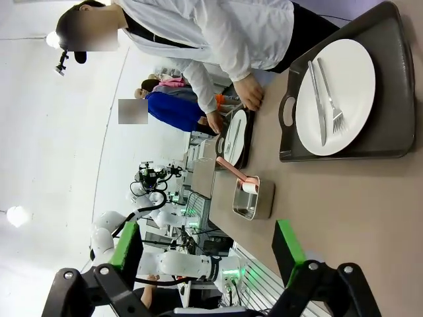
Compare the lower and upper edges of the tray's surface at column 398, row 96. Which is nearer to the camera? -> the lower edge
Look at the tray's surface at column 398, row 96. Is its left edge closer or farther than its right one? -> farther
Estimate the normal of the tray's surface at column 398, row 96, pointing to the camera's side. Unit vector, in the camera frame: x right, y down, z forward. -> [-0.94, -0.18, -0.29]
